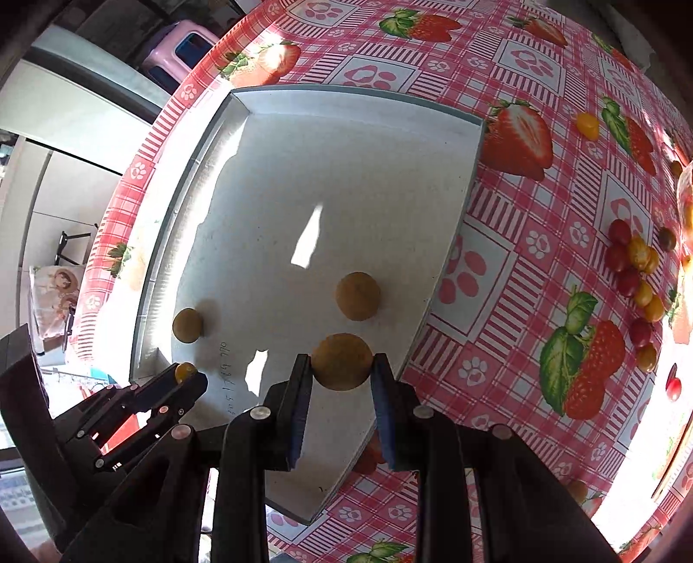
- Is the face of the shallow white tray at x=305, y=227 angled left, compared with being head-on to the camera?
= Yes
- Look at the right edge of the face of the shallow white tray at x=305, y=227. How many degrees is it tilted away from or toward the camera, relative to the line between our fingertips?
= 15° toward the camera
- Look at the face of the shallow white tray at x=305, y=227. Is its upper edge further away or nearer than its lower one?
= Further away
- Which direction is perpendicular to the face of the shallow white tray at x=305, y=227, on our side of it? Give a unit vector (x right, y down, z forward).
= (-0.24, -0.10, -0.97)
